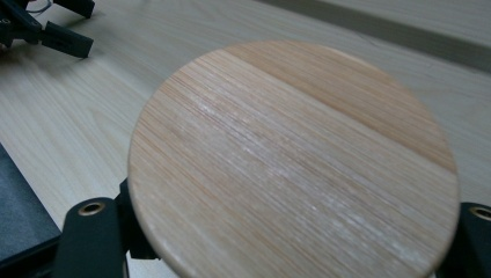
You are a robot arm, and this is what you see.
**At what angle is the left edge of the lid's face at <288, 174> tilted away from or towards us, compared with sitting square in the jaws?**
1 degree away from us

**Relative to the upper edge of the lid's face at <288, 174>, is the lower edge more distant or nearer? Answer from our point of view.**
Nearer

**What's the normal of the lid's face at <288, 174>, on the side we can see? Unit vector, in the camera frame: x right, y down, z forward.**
[-0.01, -0.55, -0.84]

